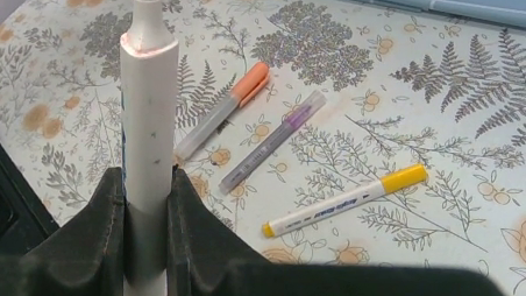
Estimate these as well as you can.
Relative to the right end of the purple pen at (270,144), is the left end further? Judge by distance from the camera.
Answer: Nope
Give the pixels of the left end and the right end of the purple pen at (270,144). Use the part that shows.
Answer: (221,192) and (322,94)
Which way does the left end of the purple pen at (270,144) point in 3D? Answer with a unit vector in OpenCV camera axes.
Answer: (-0.71, 0.69, -0.16)
